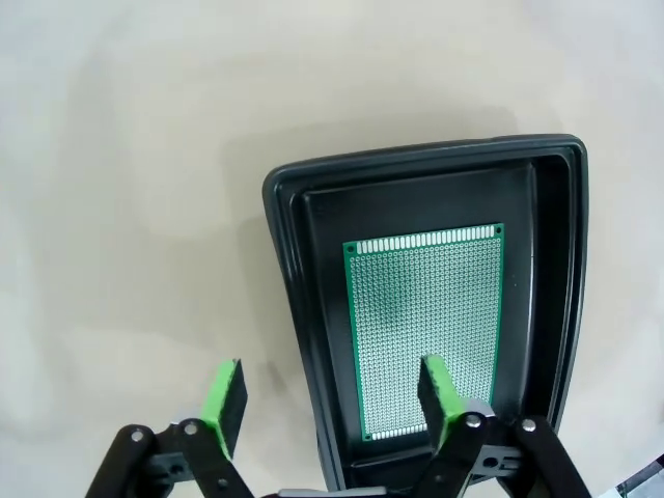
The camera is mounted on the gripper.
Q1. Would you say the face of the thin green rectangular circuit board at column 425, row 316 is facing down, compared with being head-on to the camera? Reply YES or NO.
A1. YES

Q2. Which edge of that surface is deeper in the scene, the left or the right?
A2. right

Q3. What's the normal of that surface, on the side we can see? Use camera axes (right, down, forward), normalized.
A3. x=0.08, y=0.27, z=-0.96

